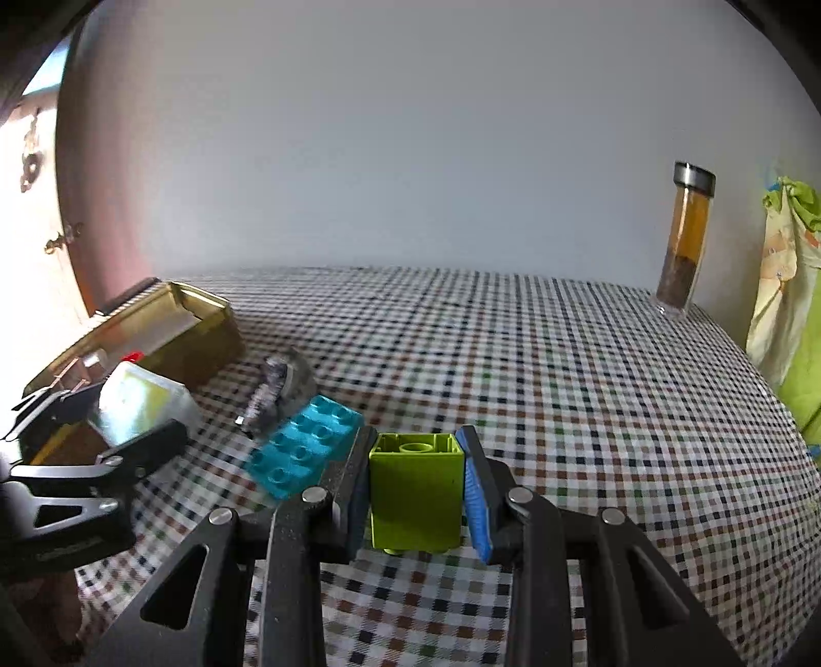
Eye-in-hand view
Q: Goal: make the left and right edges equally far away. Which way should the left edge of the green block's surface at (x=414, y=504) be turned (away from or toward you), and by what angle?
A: Turn it toward me by 1°.
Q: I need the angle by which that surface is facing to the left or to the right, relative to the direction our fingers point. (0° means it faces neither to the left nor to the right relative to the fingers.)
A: To the left by 1°.
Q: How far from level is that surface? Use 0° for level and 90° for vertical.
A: 56°.
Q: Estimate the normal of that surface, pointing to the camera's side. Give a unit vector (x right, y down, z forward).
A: [-0.02, -0.03, -1.00]
